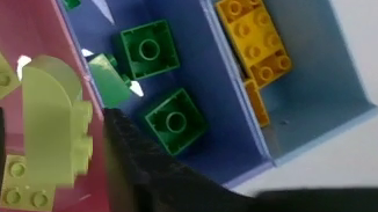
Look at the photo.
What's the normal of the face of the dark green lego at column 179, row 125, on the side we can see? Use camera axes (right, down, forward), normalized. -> x=0.26, y=0.04, z=-0.96
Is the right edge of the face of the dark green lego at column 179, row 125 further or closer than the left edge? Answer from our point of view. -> Further.
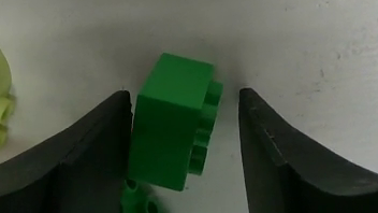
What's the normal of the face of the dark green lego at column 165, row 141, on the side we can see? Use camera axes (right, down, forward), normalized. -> x=-0.18, y=0.42, z=-0.89
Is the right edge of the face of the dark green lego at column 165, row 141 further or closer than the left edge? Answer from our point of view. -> Closer.
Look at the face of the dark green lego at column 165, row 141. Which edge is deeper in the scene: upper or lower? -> Lower.
